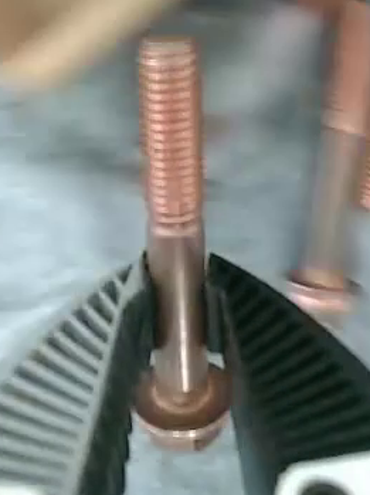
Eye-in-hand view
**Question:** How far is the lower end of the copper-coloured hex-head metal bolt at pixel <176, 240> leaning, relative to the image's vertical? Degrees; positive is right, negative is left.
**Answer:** 3

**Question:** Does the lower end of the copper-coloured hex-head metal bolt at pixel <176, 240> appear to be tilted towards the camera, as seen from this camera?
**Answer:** No.

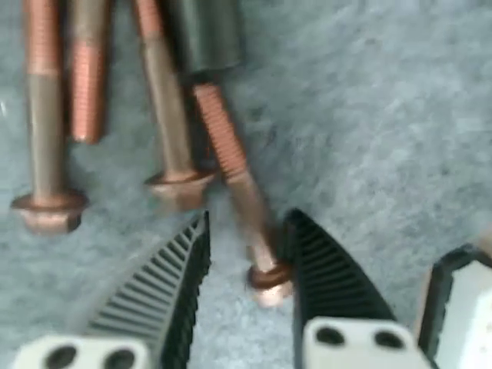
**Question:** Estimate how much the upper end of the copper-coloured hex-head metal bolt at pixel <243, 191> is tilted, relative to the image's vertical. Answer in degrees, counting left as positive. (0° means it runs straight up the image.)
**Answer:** 19

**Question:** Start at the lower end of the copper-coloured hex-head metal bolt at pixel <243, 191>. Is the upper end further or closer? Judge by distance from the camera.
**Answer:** Closer.

